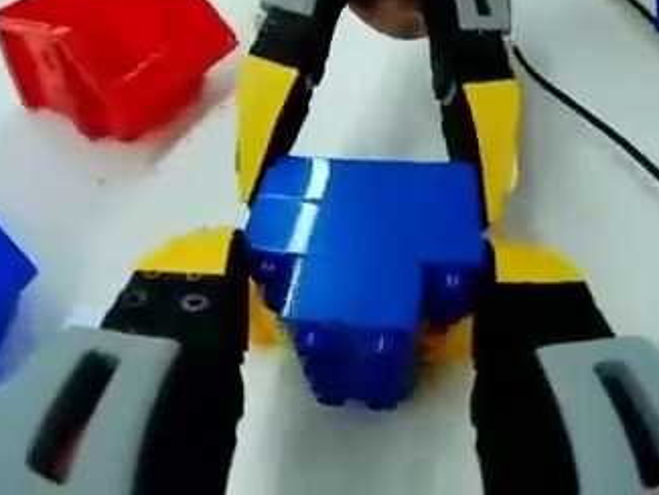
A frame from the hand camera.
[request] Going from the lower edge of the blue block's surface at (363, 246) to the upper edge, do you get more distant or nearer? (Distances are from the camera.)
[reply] More distant.
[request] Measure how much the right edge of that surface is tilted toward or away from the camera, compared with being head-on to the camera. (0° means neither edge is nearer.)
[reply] Toward by 3°.
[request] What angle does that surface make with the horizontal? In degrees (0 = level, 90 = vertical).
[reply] 2°.
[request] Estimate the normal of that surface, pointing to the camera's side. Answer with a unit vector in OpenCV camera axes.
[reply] x=-0.09, y=-0.57, z=-0.81
